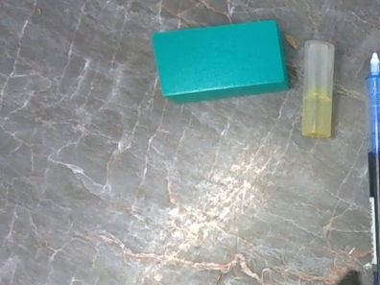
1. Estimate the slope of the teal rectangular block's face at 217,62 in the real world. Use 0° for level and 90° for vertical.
1°
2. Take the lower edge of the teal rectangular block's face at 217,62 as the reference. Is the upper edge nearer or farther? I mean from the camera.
Farther
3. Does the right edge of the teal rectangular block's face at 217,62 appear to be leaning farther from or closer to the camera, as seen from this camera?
Closer
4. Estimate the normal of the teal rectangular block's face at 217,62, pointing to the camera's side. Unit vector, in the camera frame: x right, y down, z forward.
[-0.35, -0.11, -0.93]
